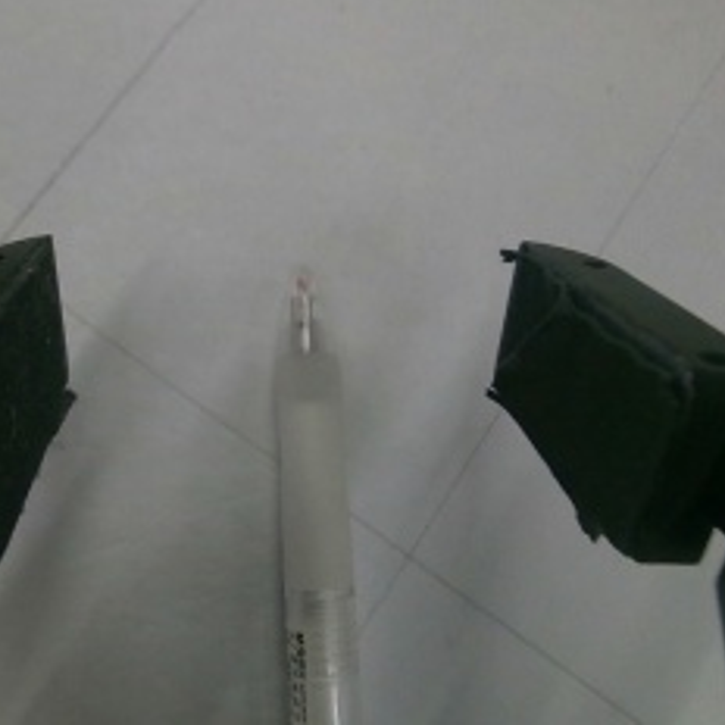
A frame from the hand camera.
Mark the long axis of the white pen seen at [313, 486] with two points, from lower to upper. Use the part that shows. [326, 723] and [301, 276]
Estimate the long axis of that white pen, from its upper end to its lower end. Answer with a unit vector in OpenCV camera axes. [0.07, 0.98, -0.16]
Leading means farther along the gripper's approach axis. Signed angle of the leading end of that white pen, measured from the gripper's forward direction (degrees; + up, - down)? 62
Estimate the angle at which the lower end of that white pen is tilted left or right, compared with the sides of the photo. Right by 3 degrees.
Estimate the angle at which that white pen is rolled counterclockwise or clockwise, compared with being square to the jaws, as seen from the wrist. Counterclockwise by 2 degrees.
